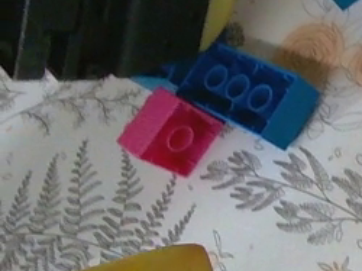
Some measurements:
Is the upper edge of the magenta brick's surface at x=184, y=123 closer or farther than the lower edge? closer
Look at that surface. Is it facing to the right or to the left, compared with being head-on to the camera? right
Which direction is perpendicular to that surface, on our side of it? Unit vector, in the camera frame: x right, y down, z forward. (0.51, 0.46, -0.72)
